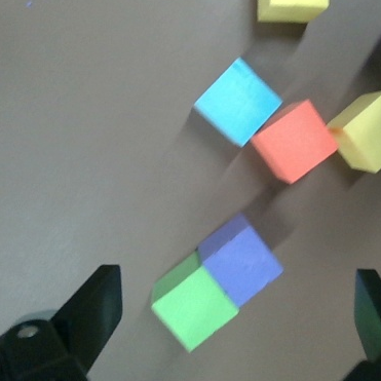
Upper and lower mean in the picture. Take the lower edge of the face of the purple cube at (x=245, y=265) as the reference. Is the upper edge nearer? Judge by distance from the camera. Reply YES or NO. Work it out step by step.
Normal (right, down, forward): (0.01, 0.13, -0.99)
Result: YES
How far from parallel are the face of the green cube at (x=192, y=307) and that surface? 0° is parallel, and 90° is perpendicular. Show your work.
Normal (right, down, forward): (0.01, 0.14, -0.99)
Other normal: (0.01, 0.13, -0.99)
Result: 1°
